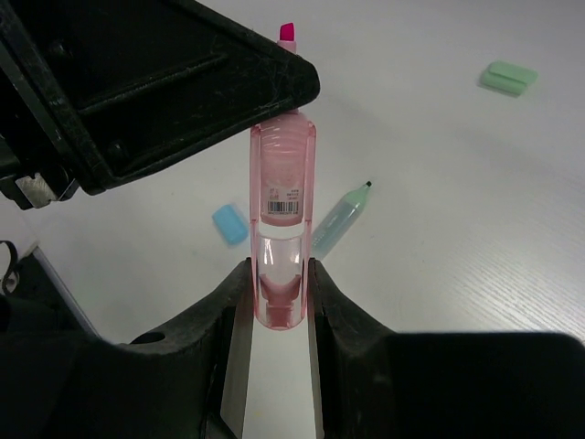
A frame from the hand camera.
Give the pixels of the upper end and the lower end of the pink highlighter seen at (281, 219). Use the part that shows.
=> (285, 109) and (277, 329)
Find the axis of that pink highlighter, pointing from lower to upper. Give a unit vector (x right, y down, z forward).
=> (0.04, -0.99, -0.17)
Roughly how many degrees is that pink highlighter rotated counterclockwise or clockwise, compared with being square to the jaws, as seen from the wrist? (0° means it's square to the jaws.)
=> 4° clockwise
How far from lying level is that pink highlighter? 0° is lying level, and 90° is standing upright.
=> 28°
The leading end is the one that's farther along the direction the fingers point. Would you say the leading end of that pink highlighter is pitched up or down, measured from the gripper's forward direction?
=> Up
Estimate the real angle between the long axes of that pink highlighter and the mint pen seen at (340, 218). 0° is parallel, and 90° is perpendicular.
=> 39°
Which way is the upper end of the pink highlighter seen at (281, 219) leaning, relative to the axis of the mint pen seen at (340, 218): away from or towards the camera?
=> Towards
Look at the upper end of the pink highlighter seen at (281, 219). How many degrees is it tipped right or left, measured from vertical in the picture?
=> 2° right
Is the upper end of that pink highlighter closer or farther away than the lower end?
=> Closer
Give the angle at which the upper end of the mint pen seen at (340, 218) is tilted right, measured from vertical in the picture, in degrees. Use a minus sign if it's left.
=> 40
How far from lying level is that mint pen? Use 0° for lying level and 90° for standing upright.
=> 3°
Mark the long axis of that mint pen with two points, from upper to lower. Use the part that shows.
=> (370, 182) and (311, 254)
